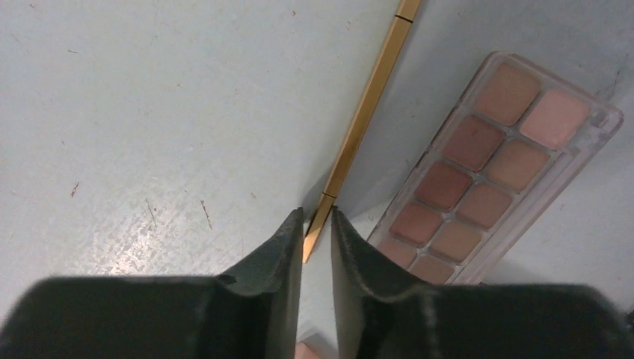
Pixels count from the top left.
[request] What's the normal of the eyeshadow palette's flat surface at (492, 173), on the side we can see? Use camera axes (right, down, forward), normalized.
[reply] (-0.05, 0.42, -0.91)
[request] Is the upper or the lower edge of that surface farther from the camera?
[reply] lower
